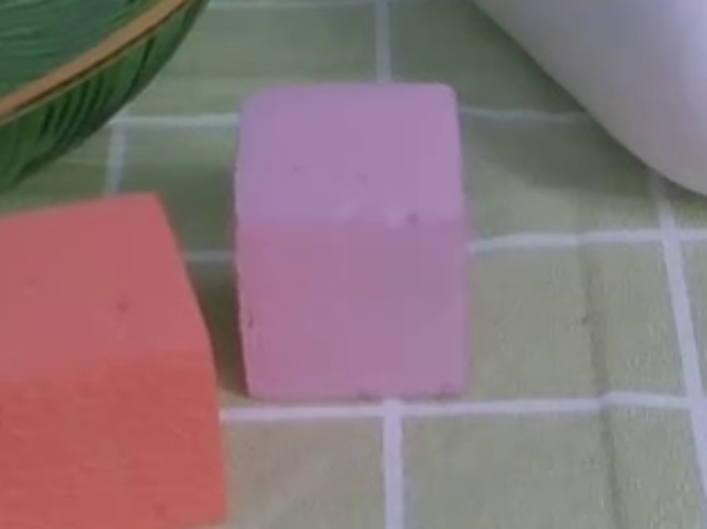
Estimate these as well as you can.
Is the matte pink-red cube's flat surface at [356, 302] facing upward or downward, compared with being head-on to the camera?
down

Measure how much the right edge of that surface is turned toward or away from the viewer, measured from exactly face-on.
2 degrees away

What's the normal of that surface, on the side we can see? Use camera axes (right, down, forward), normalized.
x=0.02, y=0.62, z=-0.78

